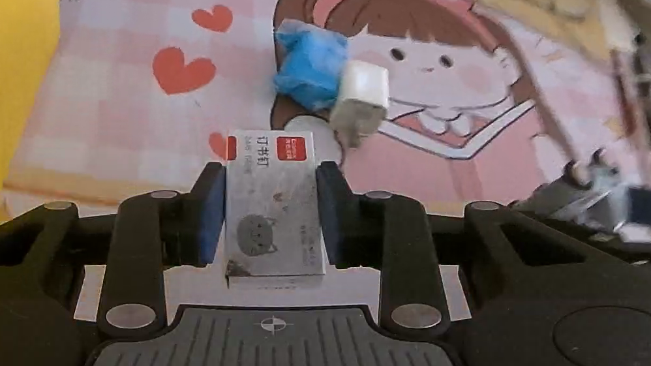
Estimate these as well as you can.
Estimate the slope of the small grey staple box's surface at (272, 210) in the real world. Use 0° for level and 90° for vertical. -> 8°
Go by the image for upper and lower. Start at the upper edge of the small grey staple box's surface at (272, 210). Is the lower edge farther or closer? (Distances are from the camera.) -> closer
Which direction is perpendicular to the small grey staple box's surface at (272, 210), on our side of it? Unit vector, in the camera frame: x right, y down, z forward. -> x=0.18, y=-0.42, z=-0.89
